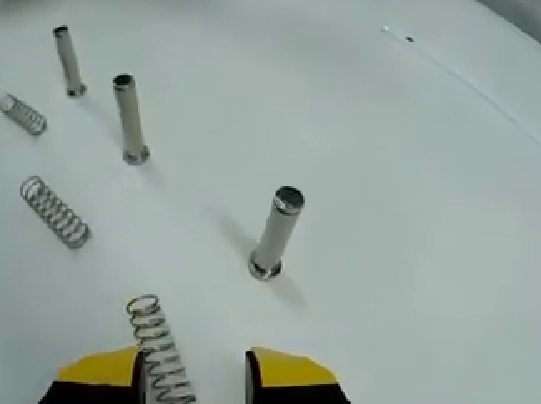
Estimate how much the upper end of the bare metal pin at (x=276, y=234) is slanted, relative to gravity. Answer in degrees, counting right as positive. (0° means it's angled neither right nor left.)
2

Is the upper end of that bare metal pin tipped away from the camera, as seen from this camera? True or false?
False.

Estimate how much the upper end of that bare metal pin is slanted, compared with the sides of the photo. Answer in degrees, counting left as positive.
-22

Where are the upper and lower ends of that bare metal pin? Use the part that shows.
(x=294, y=188) and (x=257, y=279)

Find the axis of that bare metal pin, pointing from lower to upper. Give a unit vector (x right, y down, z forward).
(0.20, -0.62, -0.76)

